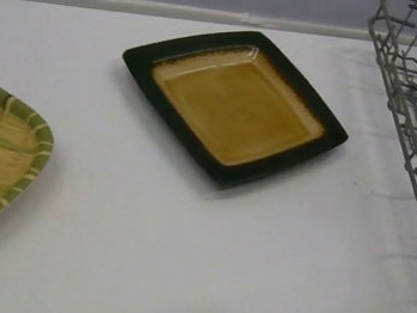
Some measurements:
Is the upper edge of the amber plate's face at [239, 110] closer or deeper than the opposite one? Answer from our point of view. deeper
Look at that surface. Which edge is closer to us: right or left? left
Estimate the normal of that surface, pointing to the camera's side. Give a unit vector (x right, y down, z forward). x=0.17, y=-0.66, z=-0.74
